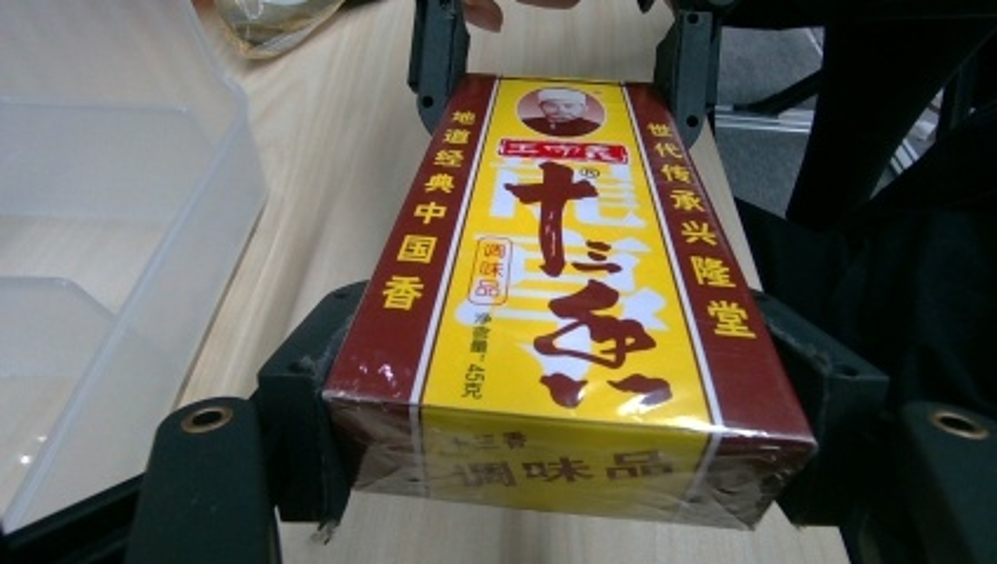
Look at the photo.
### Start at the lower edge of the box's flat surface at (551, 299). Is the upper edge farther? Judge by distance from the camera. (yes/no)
yes

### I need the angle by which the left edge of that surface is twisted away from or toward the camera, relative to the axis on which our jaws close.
1 degree toward

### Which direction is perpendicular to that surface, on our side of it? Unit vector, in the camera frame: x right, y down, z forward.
(0.01, -0.73, -0.68)

